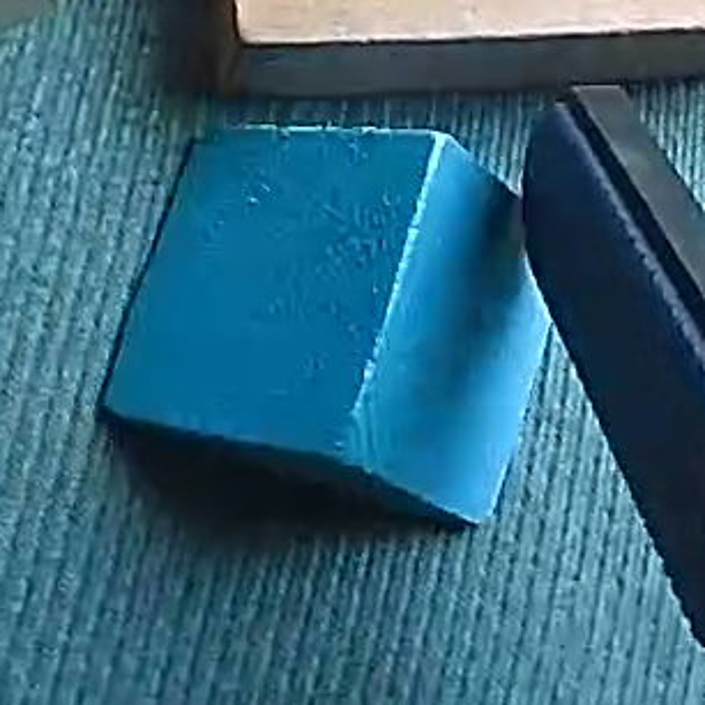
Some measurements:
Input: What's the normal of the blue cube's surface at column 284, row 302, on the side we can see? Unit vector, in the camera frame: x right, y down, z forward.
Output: x=-0.51, y=-0.23, z=-0.83
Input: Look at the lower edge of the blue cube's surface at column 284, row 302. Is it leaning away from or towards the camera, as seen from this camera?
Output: towards
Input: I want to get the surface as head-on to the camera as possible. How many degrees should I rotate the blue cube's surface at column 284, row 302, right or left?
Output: turn it right by 35 deg
